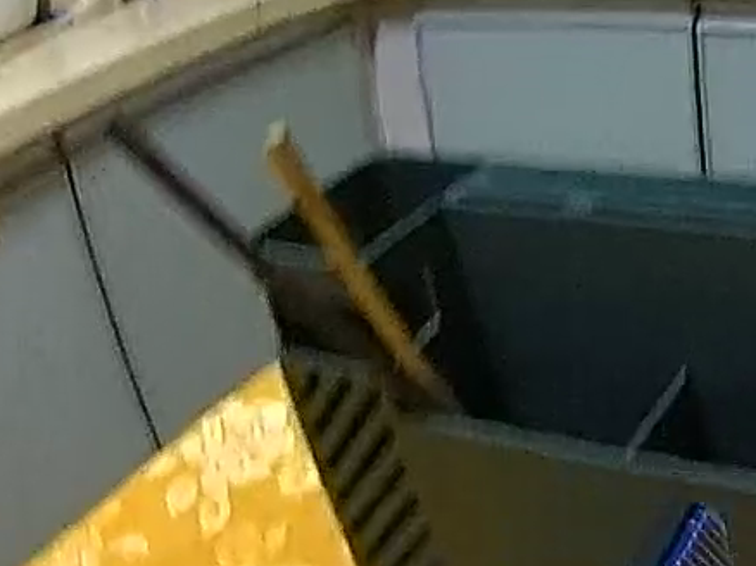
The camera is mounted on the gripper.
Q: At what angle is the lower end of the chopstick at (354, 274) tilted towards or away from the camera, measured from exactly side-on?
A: 30° away
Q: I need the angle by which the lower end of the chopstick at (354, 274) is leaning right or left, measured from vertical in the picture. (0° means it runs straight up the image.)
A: 32° right
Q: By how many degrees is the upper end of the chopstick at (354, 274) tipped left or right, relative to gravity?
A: 17° left
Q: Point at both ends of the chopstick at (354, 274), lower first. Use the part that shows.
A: (449, 416) and (268, 128)
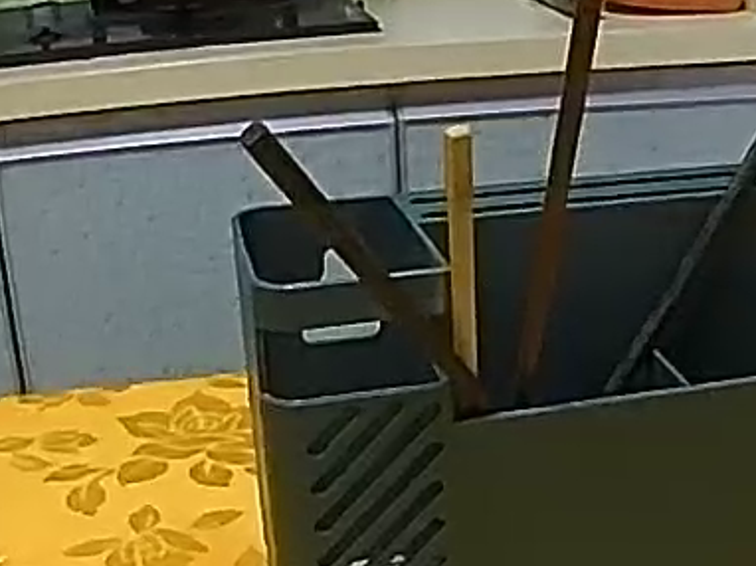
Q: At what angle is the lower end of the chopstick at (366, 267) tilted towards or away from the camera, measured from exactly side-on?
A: 41° away
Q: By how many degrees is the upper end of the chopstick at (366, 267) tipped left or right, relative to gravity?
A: 30° left
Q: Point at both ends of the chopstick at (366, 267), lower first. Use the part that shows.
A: (485, 407) and (247, 127)
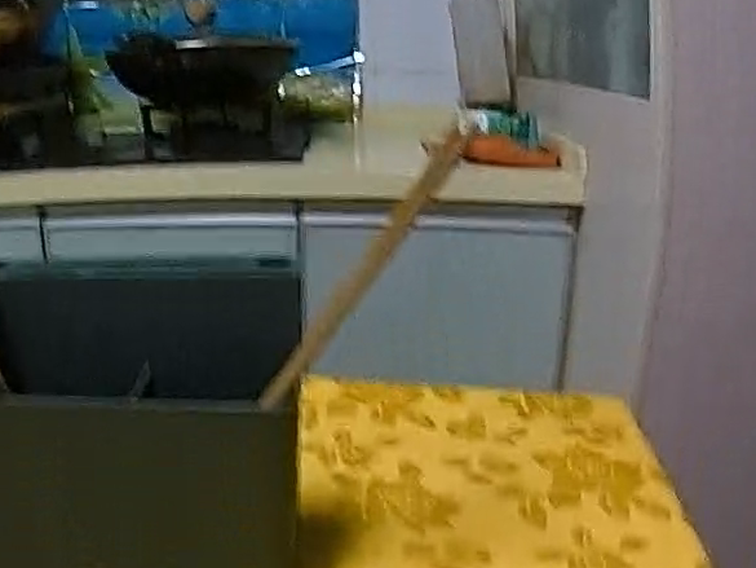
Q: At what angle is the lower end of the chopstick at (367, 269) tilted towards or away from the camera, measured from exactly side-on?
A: 1° away
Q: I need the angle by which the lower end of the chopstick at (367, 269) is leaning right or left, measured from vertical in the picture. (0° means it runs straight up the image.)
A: 36° left
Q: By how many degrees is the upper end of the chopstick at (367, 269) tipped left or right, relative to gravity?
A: 36° right
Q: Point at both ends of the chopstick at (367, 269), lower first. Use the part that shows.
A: (262, 410) and (467, 128)
